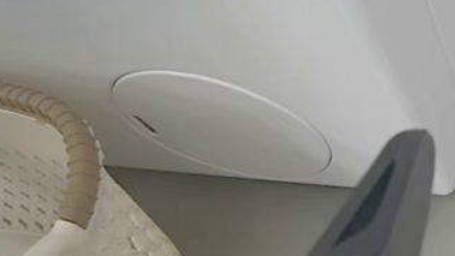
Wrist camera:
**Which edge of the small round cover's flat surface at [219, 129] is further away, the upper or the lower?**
lower

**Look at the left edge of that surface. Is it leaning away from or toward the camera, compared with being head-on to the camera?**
away

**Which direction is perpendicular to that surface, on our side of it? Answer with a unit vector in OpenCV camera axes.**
x=-0.35, y=0.85, z=-0.40

